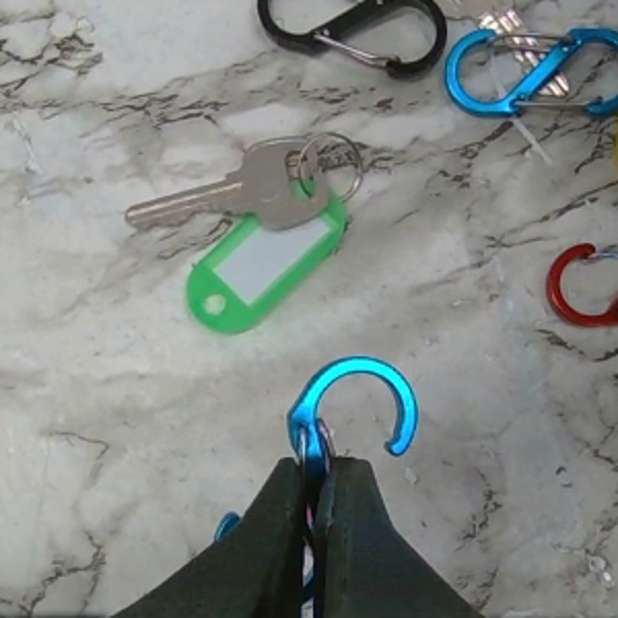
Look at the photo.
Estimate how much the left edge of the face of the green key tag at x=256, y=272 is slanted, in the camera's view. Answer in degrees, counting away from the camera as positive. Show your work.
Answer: Normal (right, down, forward): (-0.06, -0.18, -0.98)
Result: 7
